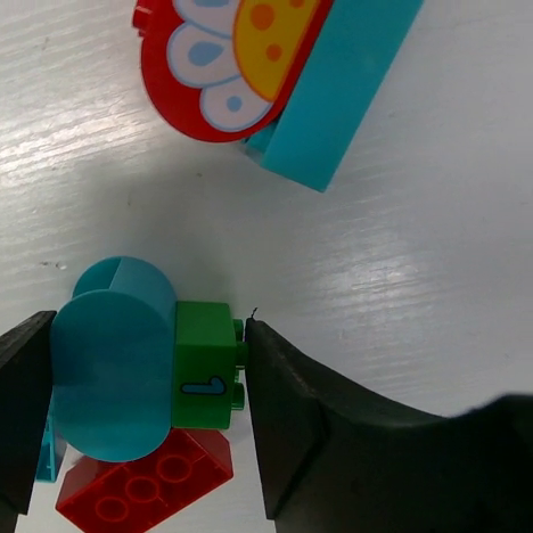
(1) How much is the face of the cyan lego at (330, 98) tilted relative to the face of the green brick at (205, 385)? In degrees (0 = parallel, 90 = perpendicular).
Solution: 6°.
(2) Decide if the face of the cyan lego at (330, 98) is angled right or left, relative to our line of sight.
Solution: Right.
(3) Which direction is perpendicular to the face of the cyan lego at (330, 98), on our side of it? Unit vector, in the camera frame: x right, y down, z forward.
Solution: [0.17, 0.34, -0.92]
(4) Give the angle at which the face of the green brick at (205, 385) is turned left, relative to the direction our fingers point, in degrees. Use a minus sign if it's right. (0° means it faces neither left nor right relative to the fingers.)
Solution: 0
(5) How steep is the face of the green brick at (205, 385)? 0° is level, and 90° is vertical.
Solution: 5°.
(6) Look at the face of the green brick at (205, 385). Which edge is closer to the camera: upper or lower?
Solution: The upper edge.
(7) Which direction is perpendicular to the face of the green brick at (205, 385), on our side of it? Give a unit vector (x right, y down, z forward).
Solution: [0.19, 0.25, -0.95]
